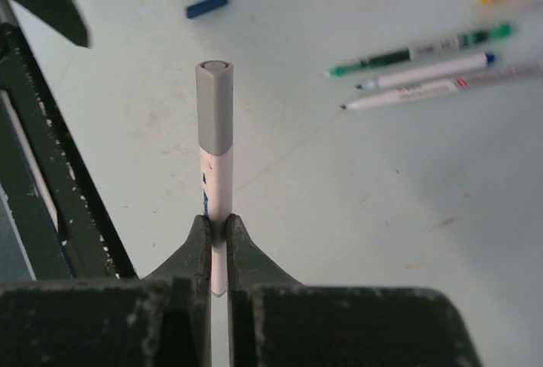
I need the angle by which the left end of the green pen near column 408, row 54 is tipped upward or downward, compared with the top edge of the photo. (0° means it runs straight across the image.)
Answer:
Downward by 13°
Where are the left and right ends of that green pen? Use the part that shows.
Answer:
column 329, row 72 and column 511, row 29
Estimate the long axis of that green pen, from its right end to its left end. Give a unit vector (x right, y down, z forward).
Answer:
x=-0.95, y=0.11, z=0.28
